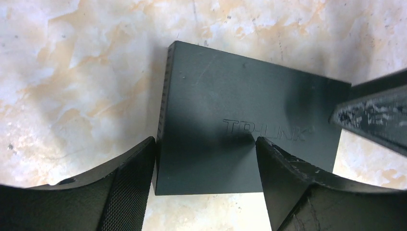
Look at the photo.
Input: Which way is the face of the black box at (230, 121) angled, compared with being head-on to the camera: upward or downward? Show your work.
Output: Normal (right, down, forward): x=0.33, y=0.13, z=-0.93
Result: Down
